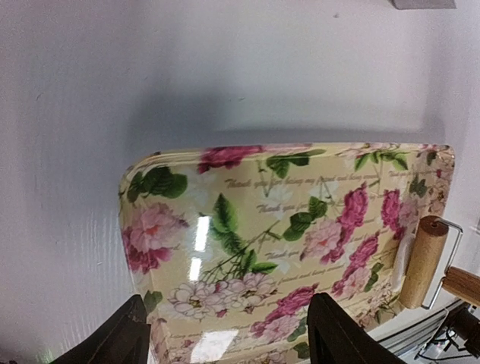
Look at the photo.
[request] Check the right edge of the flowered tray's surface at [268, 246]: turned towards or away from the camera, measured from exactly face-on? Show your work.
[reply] Normal (right, down, forward): x=0.31, y=0.30, z=-0.90
Result: Away.
